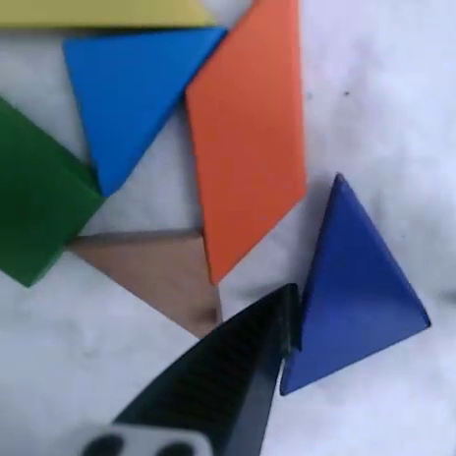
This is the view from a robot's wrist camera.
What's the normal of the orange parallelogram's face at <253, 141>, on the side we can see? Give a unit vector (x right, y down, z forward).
(-0.21, 0.37, -0.90)
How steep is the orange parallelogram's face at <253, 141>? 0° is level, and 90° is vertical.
2 deg
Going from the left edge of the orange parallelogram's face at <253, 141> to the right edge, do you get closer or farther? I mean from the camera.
closer
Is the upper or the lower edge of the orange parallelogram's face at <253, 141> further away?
lower
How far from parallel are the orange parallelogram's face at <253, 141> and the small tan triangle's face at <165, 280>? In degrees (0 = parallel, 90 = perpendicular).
6 deg
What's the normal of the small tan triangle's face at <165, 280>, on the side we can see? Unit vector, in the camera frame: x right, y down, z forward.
(-0.12, 0.33, -0.94)
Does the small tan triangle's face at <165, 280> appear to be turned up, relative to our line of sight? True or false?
false
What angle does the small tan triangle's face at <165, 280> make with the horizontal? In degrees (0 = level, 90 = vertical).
5 deg
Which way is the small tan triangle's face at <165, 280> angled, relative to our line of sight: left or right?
left
